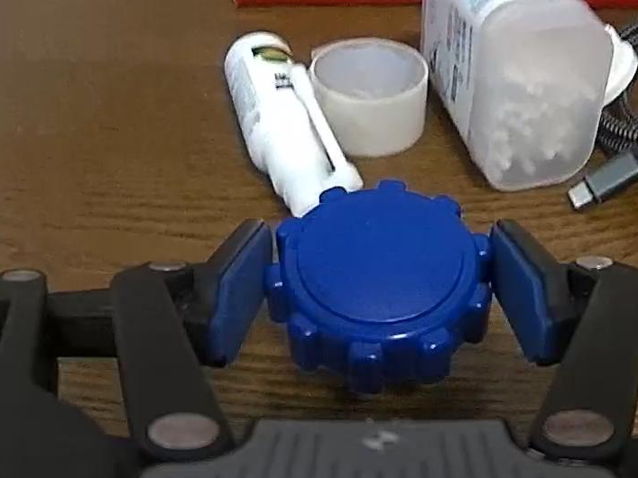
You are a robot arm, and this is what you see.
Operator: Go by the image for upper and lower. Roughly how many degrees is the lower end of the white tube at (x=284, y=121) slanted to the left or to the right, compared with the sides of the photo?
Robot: Right by 26°.
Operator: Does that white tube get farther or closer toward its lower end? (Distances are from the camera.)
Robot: Closer.
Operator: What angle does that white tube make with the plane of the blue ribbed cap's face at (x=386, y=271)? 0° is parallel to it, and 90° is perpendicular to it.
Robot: 0°.
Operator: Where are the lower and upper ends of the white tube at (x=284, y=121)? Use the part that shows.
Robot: (x=326, y=206) and (x=244, y=35)
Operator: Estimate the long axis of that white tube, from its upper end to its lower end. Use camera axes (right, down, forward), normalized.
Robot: (0.34, 0.73, -0.58)
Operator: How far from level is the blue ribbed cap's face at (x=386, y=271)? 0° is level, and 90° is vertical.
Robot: 7°.
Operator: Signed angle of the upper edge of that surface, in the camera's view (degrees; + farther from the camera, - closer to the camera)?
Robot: 35
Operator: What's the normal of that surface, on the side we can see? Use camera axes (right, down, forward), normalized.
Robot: (-0.06, -0.61, -0.79)
